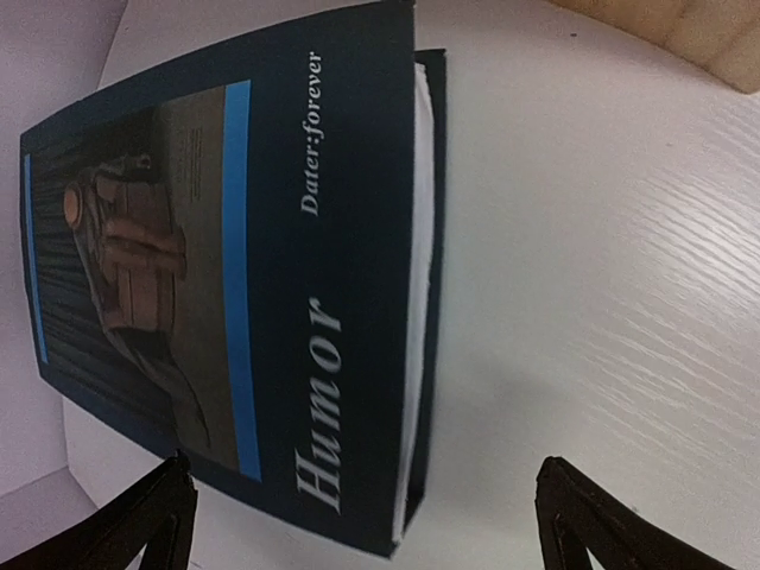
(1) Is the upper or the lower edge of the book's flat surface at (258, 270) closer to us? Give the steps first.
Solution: Normal (right, down, forward): x=-0.37, y=0.17, z=-0.91
Result: upper
